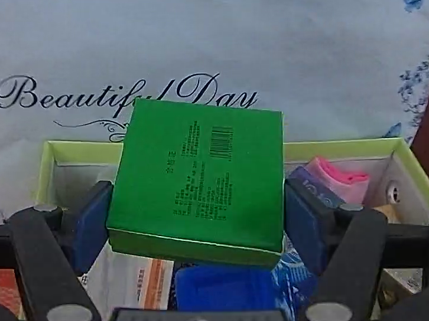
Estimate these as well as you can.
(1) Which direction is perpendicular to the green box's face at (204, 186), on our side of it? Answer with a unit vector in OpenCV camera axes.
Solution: (0.07, -0.54, -0.84)
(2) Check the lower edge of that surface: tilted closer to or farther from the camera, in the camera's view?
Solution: closer
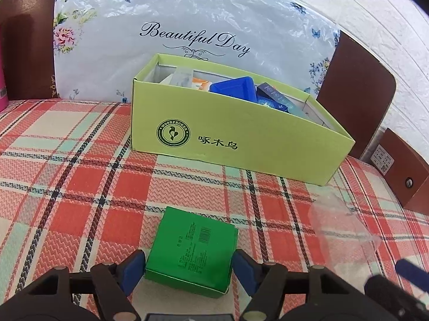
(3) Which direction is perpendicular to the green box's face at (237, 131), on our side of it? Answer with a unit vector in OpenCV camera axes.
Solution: (0.05, 0.64, -0.77)
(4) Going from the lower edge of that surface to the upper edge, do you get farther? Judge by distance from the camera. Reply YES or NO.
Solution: NO
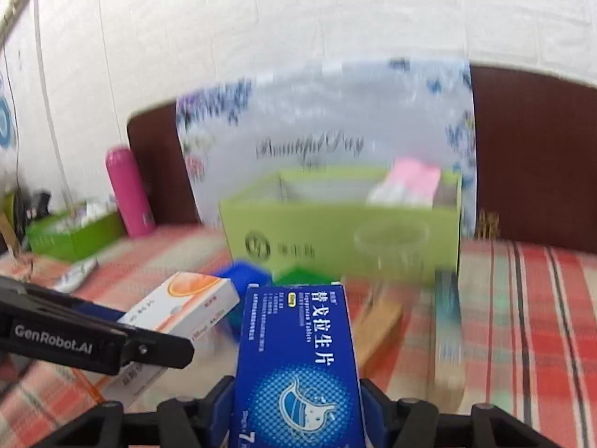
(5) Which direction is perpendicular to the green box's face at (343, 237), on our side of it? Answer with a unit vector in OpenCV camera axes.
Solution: (-0.42, 0.40, -0.81)
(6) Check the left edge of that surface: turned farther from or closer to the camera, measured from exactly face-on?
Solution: farther
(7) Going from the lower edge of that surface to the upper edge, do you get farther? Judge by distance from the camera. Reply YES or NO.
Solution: NO
